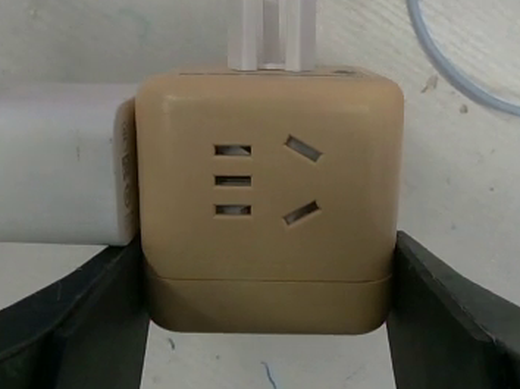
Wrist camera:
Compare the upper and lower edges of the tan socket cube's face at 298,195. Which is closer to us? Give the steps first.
Normal (right, down, forward): x=0.01, y=0.28, z=-0.96
Result: Upper.
